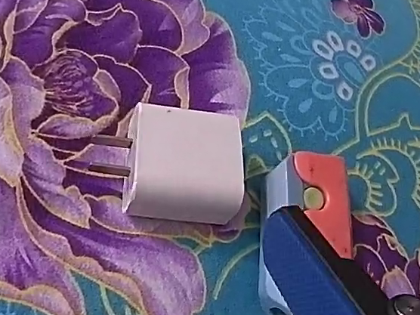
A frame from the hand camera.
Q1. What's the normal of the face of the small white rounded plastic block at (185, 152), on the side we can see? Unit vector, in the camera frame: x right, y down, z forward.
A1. (0.31, -0.43, -0.85)

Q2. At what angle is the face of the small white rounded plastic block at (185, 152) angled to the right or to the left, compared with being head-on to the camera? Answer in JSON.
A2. {"direction": "right", "degrees": 17}

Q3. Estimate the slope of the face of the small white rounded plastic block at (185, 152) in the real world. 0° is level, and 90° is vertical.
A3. 5°

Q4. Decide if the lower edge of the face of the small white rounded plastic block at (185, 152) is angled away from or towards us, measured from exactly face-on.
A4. Towards

